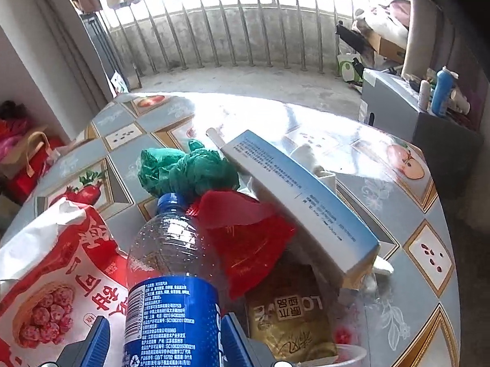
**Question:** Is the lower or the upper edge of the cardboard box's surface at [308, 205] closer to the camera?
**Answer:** the lower edge

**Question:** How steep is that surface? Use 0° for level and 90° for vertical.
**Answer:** 9°

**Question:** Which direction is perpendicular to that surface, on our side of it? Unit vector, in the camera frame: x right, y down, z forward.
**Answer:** [-0.19, -0.68, -0.71]

